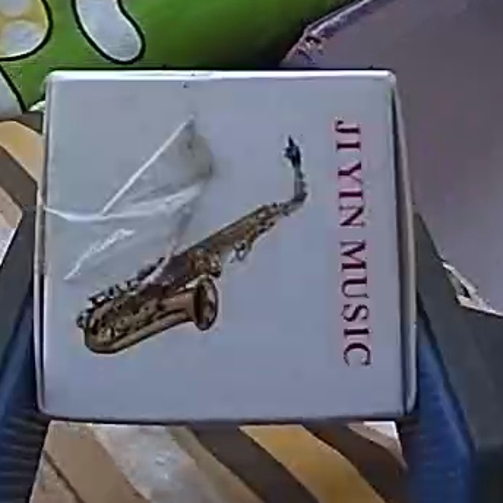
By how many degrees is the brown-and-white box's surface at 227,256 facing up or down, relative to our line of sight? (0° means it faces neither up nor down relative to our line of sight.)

Up by 4 deg.

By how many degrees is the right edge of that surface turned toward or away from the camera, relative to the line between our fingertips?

Away from the camera by 1 deg.

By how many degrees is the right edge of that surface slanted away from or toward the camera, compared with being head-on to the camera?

Away from the camera by 2 deg.

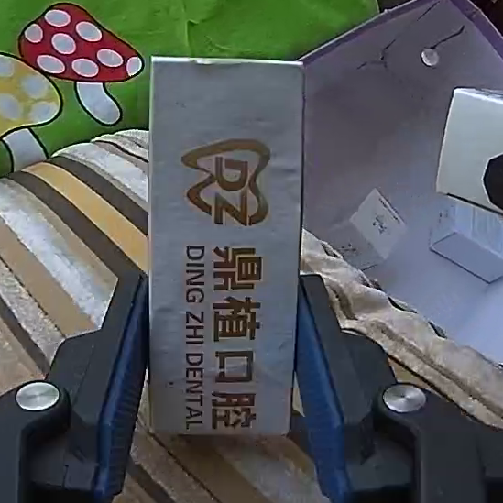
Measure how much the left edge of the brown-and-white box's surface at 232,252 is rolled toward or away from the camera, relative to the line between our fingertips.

Toward the camera by 1 deg.

